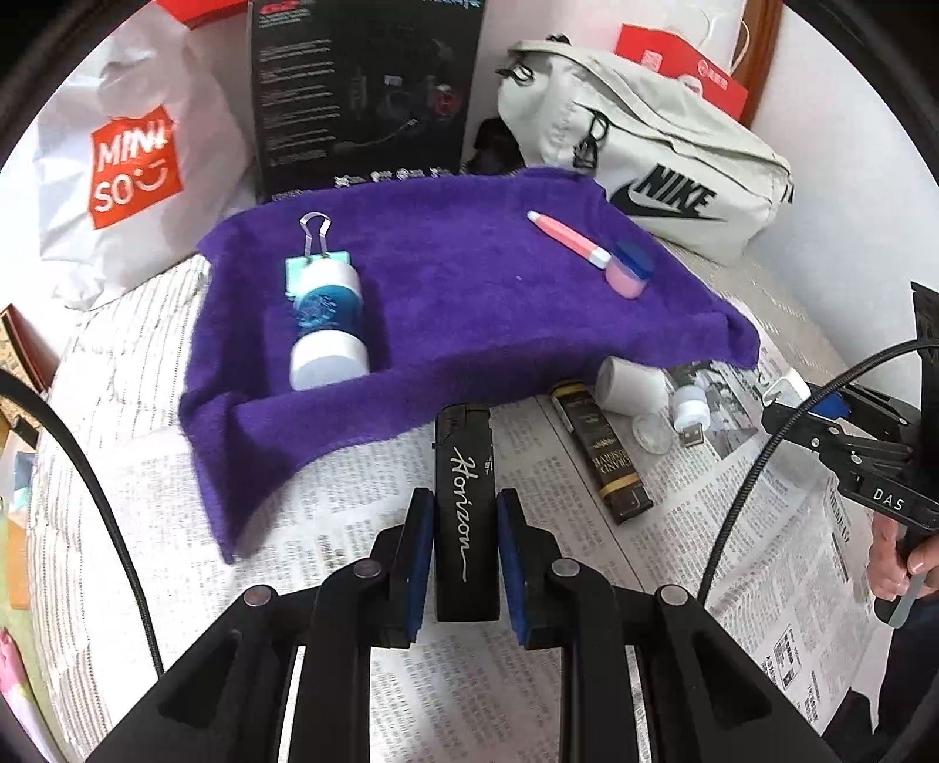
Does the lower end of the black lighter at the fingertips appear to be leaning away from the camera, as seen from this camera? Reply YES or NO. NO
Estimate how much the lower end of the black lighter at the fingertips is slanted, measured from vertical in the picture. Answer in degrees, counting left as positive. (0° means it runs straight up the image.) -1
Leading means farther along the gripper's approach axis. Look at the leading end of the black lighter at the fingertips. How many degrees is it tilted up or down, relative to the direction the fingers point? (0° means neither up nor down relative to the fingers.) up by 48°
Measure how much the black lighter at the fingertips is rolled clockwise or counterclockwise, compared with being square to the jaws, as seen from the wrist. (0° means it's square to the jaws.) counterclockwise by 2°
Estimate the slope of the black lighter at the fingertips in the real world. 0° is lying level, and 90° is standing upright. 7°
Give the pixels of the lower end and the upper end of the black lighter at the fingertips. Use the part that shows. column 468, row 621 and column 462, row 404
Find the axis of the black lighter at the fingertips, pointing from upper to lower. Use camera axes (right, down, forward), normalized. [0.03, 0.86, -0.52]
